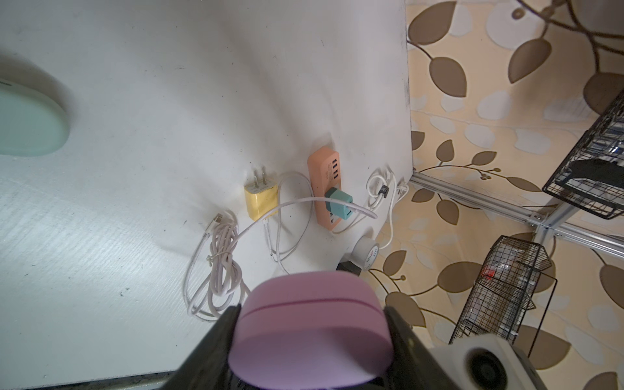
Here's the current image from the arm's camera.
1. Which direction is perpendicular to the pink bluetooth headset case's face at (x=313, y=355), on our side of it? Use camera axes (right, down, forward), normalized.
x=0.06, y=0.39, z=-0.92
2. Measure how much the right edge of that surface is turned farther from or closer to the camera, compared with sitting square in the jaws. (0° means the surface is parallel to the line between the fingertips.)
3 degrees farther from the camera
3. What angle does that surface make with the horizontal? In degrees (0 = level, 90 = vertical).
44 degrees
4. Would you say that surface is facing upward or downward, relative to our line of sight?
Downward
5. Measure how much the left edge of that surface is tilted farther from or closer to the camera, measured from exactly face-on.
6 degrees closer to the camera
